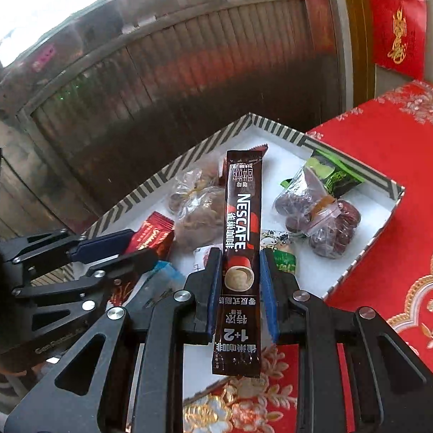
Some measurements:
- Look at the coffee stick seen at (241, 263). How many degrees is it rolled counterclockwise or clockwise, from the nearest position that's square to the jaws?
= 3 degrees CW
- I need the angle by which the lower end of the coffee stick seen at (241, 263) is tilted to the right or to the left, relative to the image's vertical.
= 2 degrees left
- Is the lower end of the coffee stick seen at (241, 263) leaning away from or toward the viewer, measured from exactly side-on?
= Toward
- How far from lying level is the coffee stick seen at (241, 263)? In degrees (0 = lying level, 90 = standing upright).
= 9 degrees
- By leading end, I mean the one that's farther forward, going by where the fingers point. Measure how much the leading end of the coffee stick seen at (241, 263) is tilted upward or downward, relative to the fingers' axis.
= 46 degrees up
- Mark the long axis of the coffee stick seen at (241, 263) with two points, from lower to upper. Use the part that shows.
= (236, 377) and (245, 147)
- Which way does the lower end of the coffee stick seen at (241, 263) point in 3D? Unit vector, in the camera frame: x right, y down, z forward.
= x=-0.09, y=0.90, z=-0.43
